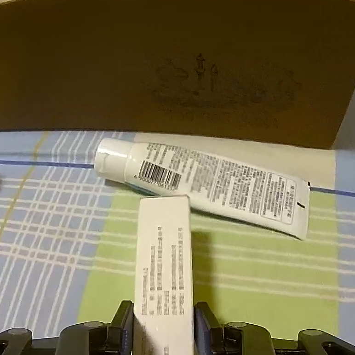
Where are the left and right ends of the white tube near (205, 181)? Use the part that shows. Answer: (95, 154) and (313, 213)
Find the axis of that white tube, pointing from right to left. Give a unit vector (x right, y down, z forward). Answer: x=-0.97, y=-0.25, z=0.03
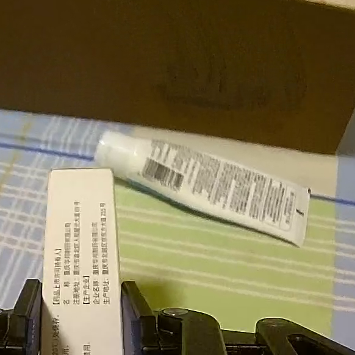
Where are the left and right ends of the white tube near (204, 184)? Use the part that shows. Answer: (96, 147) and (310, 222)
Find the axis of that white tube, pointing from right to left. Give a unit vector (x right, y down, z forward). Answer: x=-0.95, y=-0.32, z=-0.05
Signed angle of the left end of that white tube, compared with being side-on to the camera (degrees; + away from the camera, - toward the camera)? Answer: -7
